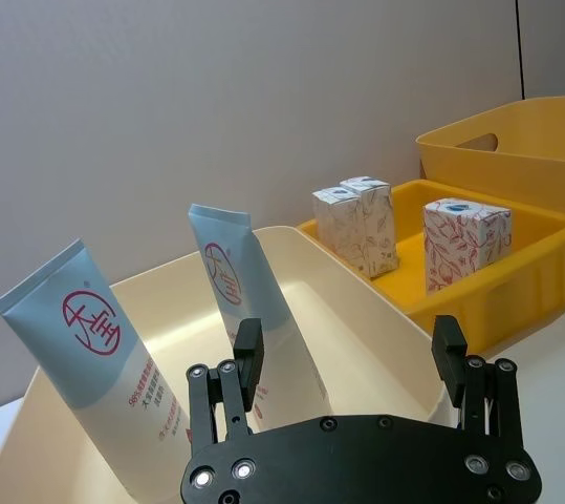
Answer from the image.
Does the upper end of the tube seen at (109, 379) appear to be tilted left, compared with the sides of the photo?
Yes
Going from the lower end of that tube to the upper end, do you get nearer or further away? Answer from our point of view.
Nearer
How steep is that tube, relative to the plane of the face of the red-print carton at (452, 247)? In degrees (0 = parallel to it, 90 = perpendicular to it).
5°
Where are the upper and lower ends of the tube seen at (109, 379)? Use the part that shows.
(35, 257) and (182, 499)
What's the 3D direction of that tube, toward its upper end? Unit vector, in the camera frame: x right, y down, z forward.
x=-0.38, y=-0.90, z=-0.23
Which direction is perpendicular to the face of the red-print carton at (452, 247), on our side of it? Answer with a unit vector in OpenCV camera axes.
x=-0.88, y=0.36, z=-0.30
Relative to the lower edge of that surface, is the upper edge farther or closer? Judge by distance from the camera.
Closer
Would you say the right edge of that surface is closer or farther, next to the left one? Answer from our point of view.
Closer
